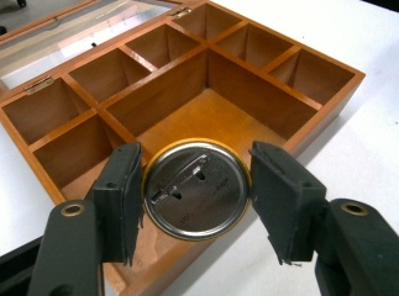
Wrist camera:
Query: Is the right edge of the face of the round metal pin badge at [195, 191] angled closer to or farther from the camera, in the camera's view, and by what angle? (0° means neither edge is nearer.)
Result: 6° farther
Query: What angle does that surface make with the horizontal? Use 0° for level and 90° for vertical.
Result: 36°
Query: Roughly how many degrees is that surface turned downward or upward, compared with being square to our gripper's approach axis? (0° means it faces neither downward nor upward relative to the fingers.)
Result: 17° up
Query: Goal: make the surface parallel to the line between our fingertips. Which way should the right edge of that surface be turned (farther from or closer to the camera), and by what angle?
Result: 0°
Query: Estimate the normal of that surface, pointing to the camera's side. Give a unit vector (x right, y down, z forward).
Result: x=0.11, y=0.00, z=-0.99
